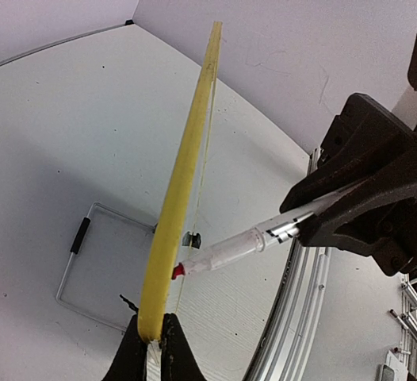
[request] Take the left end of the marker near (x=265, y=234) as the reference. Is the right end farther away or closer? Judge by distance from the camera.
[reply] Farther away.
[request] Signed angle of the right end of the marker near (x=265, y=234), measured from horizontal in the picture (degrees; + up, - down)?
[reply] 27
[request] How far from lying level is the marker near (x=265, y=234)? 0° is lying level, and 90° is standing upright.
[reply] 21 deg.
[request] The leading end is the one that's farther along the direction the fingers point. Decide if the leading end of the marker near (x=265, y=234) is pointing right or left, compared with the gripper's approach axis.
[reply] Right.
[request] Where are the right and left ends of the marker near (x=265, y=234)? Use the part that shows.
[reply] (x=355, y=184) and (x=171, y=276)
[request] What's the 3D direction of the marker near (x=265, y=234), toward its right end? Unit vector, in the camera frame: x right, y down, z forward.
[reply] x=0.88, y=-0.33, z=0.35
